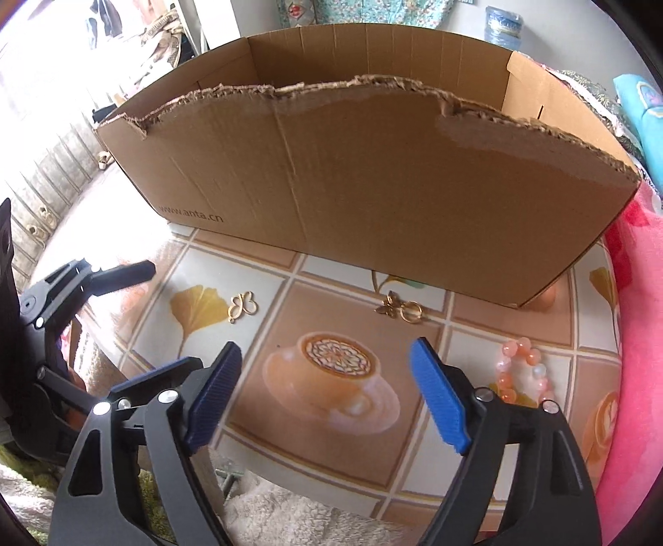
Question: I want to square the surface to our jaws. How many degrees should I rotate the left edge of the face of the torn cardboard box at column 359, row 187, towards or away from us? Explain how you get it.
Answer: Normal (right, down, forward): x=-0.32, y=0.85, z=-0.42
Line between the fingertips: x=1.00, y=0.00, z=0.03
Result: turn it towards us by 19 degrees

